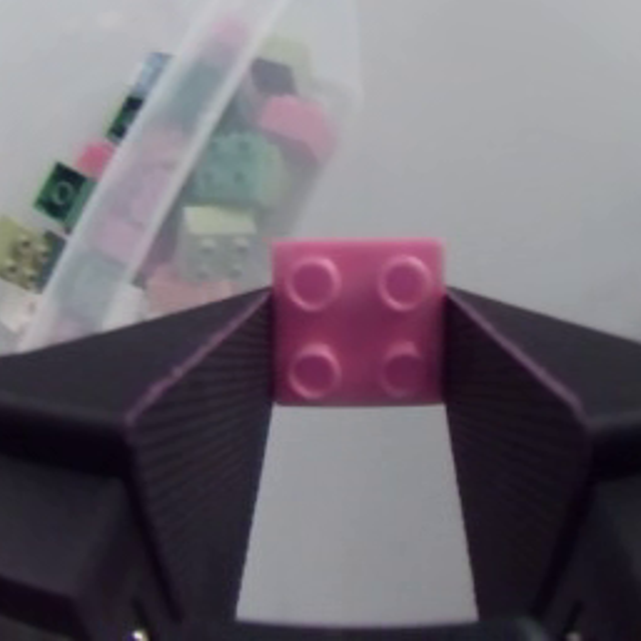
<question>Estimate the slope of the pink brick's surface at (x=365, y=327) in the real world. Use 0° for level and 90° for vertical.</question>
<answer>21 degrees</answer>
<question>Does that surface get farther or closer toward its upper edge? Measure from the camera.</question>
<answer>closer</answer>
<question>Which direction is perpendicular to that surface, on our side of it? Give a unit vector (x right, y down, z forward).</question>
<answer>[-0.07, 0.18, -0.98]</answer>
